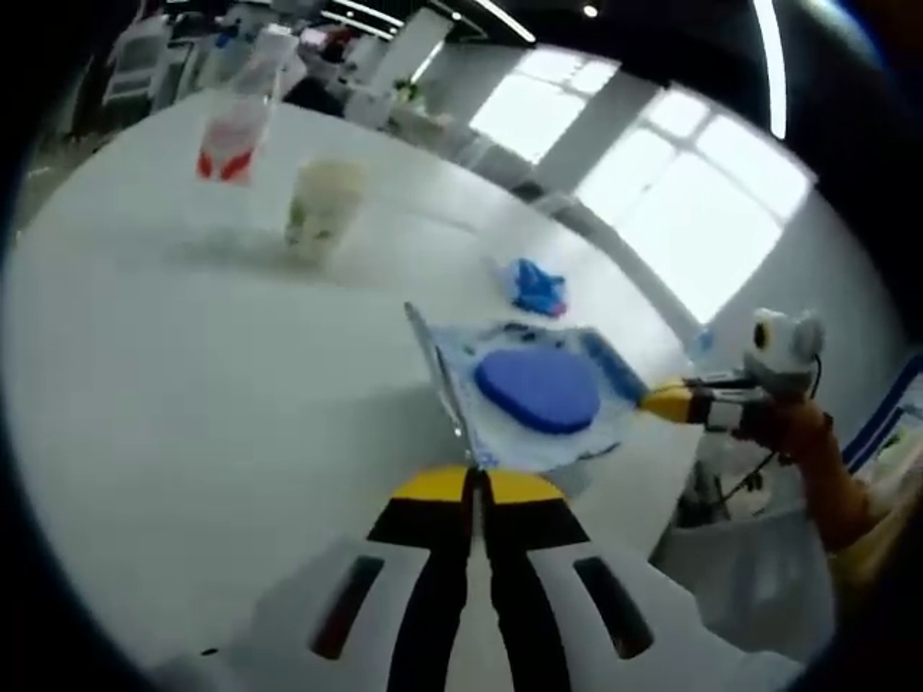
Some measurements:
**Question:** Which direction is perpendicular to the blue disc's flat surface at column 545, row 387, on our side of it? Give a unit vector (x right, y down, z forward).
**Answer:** [0.40, -0.72, -0.57]

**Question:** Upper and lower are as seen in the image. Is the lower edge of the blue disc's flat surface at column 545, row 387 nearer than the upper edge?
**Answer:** Yes

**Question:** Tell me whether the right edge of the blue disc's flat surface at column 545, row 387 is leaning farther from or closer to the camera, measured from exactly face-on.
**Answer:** Farther from the camera

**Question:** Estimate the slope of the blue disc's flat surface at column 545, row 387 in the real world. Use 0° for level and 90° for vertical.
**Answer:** 9 degrees

